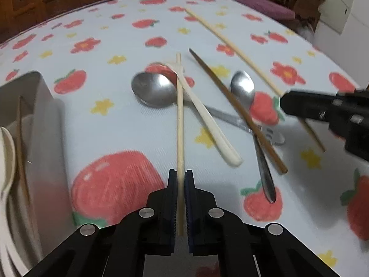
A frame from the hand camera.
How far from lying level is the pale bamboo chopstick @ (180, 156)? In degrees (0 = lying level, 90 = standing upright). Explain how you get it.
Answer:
Ends: upper (180, 77); lower (180, 235)
Axis, lower to upper (right, down, forward): x=-0.02, y=-0.80, z=0.59
Up: x=0.04, y=-0.57, z=-0.82
Result: 2°
